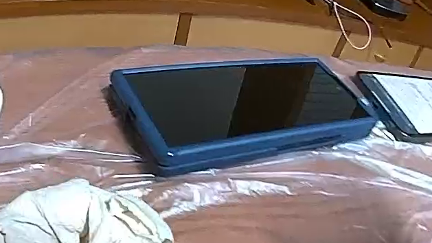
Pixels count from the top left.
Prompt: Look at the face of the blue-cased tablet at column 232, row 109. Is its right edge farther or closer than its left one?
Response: farther

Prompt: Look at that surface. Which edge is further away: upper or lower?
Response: upper

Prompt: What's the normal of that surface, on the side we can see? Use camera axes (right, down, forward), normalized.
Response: [0.28, -0.74, -0.61]

